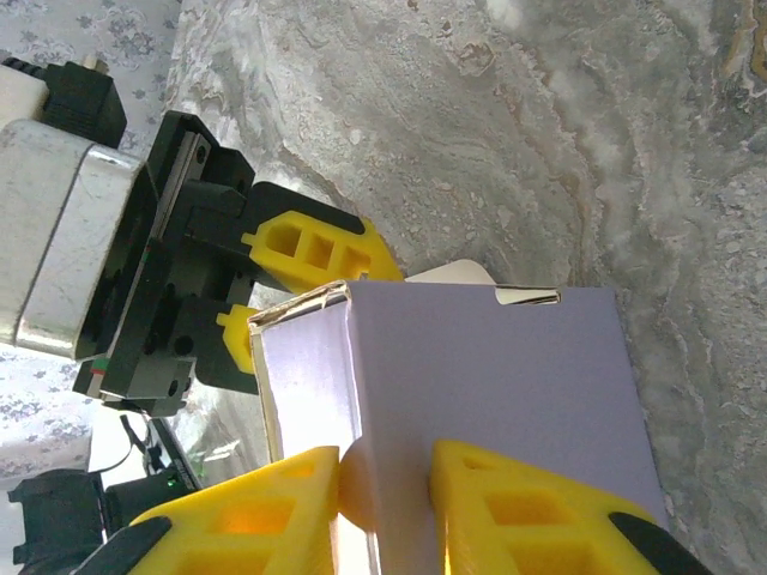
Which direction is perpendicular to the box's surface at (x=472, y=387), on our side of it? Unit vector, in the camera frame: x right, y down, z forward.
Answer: (0.66, -0.26, -0.71)
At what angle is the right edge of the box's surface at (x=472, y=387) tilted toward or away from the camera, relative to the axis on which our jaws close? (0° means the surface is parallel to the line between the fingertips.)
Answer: away by 42 degrees
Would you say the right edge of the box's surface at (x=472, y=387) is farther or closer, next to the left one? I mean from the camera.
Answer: farther
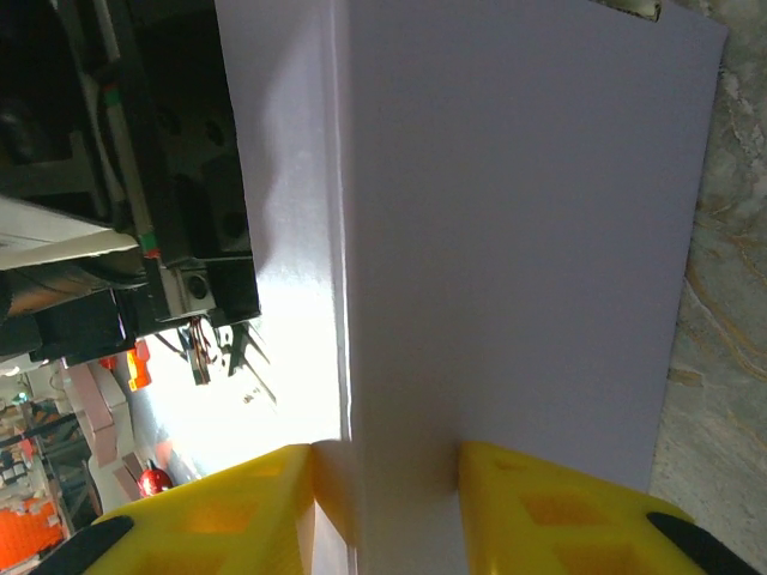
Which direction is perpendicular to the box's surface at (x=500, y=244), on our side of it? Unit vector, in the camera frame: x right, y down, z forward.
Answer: (0.62, 0.20, -0.76)
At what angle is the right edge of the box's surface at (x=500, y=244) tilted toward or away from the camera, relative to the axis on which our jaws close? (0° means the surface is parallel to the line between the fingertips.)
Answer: away by 38 degrees
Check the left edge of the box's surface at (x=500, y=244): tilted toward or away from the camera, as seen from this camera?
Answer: toward
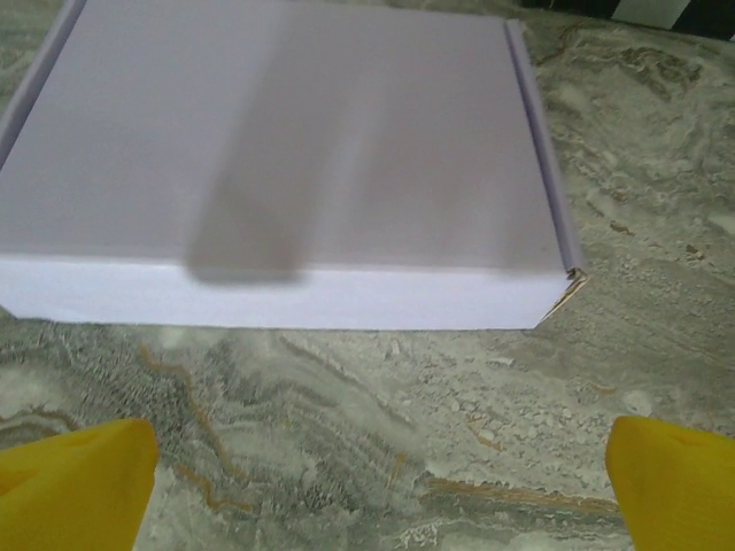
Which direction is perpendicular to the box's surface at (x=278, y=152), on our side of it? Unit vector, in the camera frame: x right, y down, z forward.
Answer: (0.08, -0.46, -0.88)
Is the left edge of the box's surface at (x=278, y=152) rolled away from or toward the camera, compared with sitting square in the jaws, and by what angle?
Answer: toward by 6 degrees
